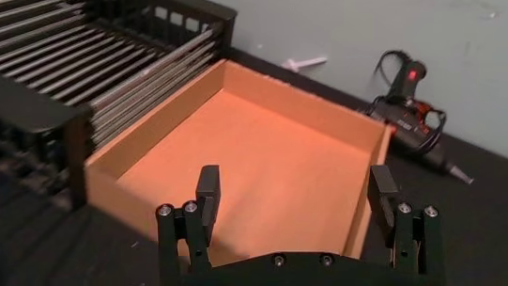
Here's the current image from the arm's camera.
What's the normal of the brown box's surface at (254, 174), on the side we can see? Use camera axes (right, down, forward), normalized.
[0.16, -0.74, -0.66]

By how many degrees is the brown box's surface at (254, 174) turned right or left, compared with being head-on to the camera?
Right by 12°.

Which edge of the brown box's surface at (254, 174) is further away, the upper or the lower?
The upper edge.

